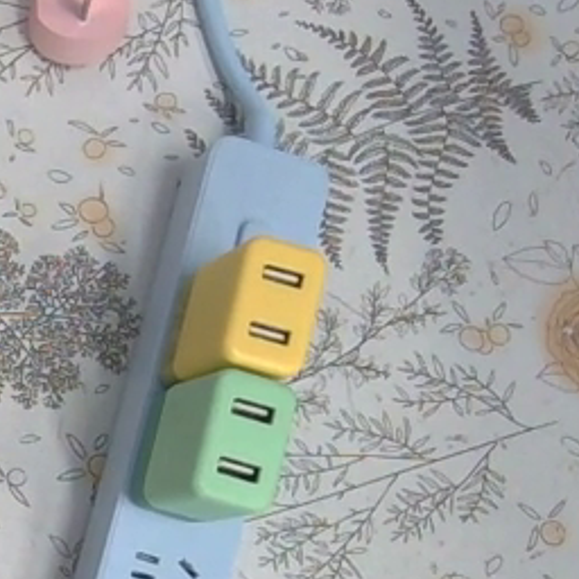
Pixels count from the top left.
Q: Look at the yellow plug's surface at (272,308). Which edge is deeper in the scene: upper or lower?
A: Upper.
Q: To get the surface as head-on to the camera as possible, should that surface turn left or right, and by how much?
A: Turn it left by 30 degrees.
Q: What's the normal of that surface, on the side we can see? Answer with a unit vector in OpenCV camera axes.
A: [0.50, -0.25, -0.83]
